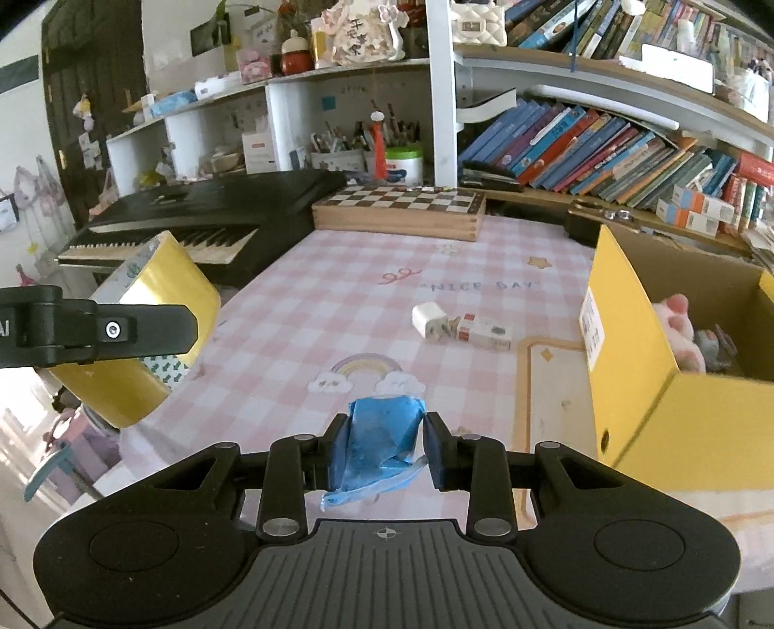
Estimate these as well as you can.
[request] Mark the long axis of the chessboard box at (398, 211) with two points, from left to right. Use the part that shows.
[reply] (312, 208) and (484, 219)
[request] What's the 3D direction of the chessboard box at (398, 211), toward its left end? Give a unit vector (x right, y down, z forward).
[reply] [-0.95, -0.14, 0.29]
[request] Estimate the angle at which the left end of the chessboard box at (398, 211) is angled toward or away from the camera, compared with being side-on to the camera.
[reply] Away from the camera by 18 degrees
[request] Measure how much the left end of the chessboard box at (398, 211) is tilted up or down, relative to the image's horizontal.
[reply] Up by 4 degrees
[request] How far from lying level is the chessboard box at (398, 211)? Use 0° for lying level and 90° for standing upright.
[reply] 0 degrees
